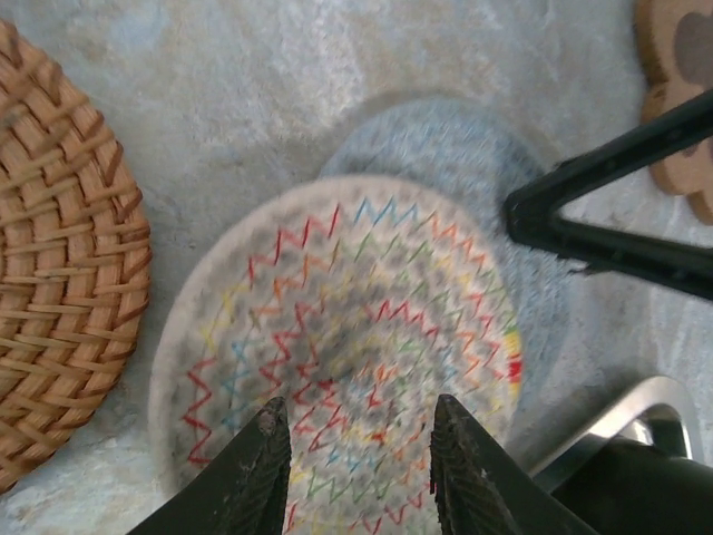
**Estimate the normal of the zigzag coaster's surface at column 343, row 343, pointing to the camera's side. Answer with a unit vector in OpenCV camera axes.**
(0.48, 0.06, -0.87)

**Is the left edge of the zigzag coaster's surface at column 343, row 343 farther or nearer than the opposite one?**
Nearer.

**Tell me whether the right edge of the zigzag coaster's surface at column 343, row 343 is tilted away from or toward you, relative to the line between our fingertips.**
Away.

